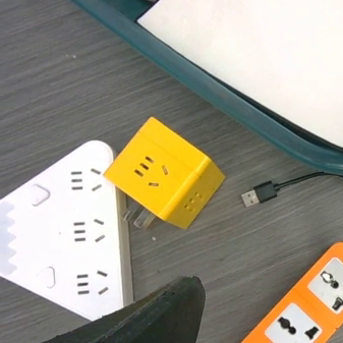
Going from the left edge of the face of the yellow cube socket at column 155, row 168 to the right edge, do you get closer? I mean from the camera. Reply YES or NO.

YES

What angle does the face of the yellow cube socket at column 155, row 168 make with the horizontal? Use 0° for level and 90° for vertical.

1°

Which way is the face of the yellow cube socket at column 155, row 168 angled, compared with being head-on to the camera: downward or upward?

upward

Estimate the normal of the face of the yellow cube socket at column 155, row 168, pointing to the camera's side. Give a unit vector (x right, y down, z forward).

[-0.31, -0.26, -0.91]

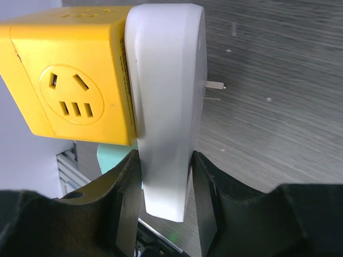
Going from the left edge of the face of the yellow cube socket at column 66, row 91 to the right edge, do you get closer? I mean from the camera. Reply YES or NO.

YES

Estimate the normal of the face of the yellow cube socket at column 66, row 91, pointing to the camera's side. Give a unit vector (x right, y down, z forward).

[-0.14, 0.57, -0.81]

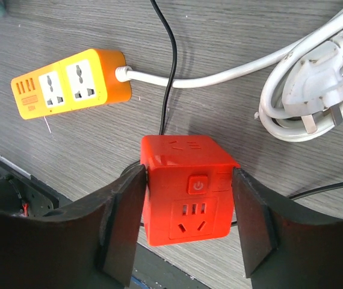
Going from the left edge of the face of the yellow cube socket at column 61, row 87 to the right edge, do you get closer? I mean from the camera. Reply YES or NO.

YES

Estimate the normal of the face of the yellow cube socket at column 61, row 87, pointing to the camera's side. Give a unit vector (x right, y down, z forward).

[-0.55, 0.26, -0.80]

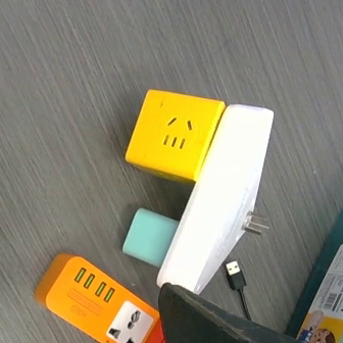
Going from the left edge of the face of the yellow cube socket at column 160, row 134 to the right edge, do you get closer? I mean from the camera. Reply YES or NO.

YES

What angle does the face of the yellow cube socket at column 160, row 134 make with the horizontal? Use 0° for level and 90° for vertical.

49°

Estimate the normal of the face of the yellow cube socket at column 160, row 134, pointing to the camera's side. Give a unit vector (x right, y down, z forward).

[-0.23, -0.20, -0.95]

